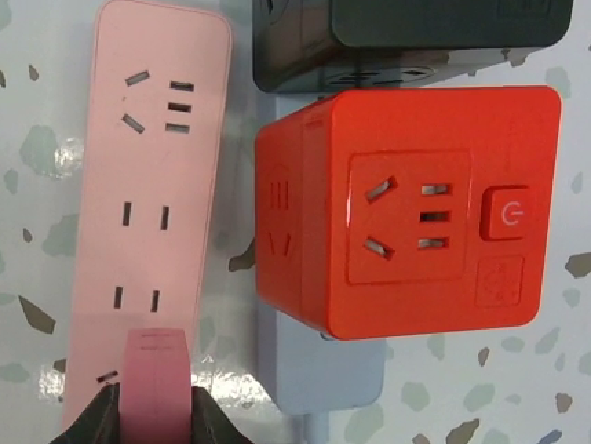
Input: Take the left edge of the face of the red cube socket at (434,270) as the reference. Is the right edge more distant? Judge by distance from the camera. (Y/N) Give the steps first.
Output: Normal (right, down, forward): (0.34, 0.03, -0.94)
Result: Y
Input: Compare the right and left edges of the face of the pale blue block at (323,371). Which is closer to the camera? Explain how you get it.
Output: Normal (right, down, forward): (0.35, 0.05, -0.94)
Result: Left
